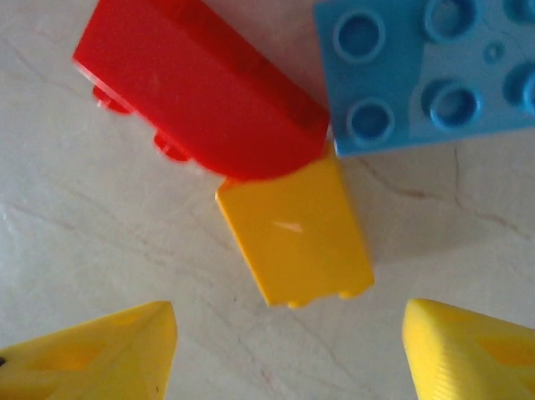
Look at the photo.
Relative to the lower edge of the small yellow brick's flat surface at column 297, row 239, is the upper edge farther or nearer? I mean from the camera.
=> nearer
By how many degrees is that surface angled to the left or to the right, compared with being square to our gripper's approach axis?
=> 9° to the left
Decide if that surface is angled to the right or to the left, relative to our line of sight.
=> to the left
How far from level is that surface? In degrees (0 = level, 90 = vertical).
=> 1°
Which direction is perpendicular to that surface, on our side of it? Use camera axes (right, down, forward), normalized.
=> x=-0.20, y=0.43, z=-0.88
